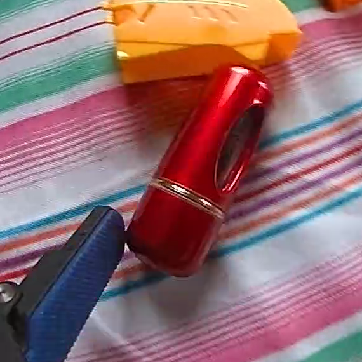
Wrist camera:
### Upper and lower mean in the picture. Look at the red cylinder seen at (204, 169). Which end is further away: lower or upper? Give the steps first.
Ends: upper (253, 69); lower (157, 270)
Axis, lower to upper (right, down, forward): [0.44, -0.88, 0.16]
Result: Upper

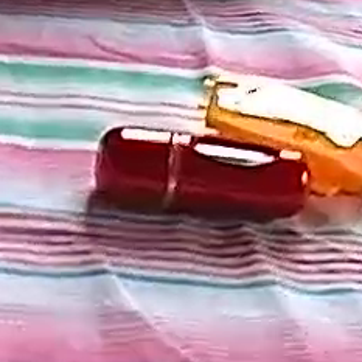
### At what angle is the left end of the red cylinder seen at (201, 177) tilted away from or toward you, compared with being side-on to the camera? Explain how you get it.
Ends: left (96, 163); right (307, 193)
Axis, right to left (right, down, forward): [-0.96, -0.14, -0.22]
Result: Toward by 14 degrees

